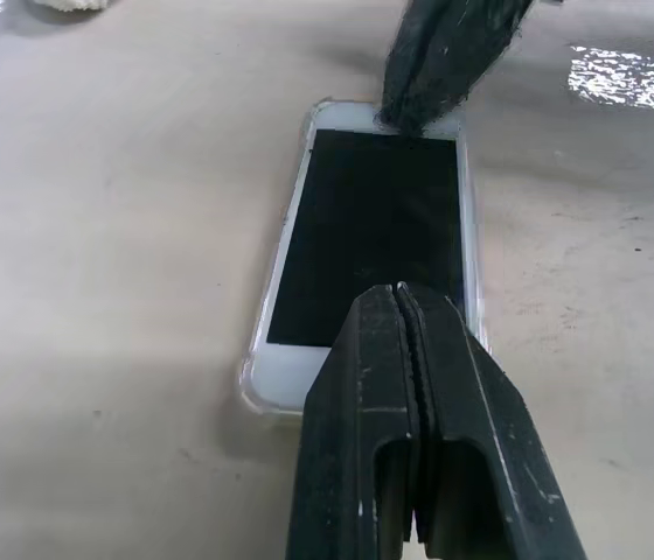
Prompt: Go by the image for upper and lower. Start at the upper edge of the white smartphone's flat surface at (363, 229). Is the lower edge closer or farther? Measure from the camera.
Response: closer

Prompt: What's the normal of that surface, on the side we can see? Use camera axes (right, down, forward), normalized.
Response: [-0.03, -0.56, -0.83]

